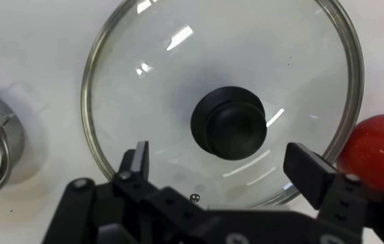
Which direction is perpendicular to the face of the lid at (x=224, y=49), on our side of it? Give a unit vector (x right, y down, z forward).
x=0.15, y=0.34, z=-0.93
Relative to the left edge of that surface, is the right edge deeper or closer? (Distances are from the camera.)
deeper
